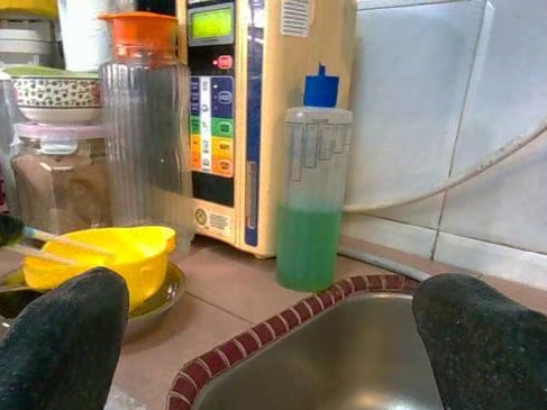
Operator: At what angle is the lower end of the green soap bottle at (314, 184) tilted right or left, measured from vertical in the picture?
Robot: left by 6°
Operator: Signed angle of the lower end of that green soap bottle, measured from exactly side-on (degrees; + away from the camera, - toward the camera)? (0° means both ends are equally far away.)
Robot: 10
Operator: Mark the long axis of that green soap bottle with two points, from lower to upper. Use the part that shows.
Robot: (303, 291) and (325, 66)
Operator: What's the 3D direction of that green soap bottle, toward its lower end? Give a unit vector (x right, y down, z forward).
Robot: [-0.07, 0.97, 0.21]
